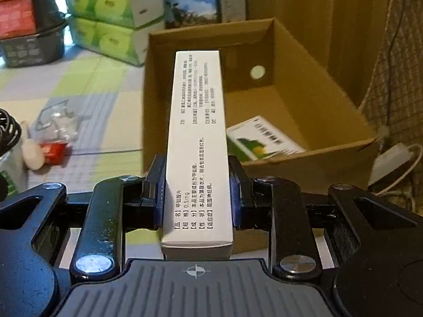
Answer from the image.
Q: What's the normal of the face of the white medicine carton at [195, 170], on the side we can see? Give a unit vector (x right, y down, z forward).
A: [0.01, -0.66, -0.76]
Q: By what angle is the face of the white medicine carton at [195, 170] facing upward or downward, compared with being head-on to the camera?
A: 39° up
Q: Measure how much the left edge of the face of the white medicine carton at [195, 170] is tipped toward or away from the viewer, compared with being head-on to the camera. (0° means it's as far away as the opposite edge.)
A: 2° away
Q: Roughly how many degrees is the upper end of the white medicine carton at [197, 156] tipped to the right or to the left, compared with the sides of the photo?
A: 0°
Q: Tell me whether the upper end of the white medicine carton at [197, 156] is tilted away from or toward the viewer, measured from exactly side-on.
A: away
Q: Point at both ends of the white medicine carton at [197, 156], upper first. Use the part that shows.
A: [196, 50] and [197, 260]
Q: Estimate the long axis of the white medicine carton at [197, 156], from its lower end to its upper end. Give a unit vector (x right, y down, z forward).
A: [-0.03, -0.76, 0.65]
